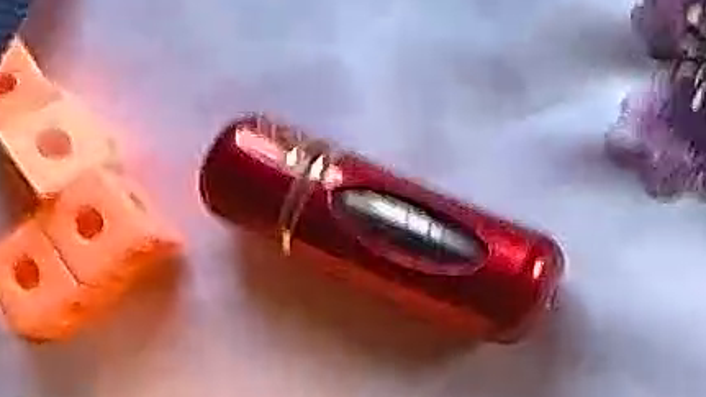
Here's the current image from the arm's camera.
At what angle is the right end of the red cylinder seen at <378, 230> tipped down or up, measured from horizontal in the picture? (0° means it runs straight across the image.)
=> Down by 26 degrees
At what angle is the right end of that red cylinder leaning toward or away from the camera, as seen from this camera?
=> Toward by 12 degrees
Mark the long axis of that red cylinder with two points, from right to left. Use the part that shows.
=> <549, 306> and <214, 141>
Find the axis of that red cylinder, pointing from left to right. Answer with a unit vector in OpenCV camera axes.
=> (0.85, 0.46, -0.24)
